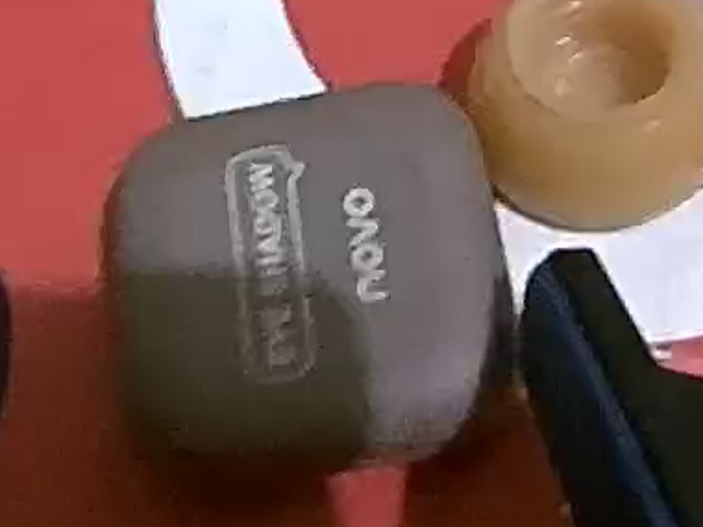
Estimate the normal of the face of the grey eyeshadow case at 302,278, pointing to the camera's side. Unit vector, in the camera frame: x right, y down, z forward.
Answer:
x=-0.11, y=-0.35, z=-0.93
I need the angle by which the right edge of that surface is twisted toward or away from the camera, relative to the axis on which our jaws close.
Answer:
Toward the camera by 11 degrees
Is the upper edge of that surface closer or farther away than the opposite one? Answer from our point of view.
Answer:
Farther away
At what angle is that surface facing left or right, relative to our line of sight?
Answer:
Left by 9 degrees
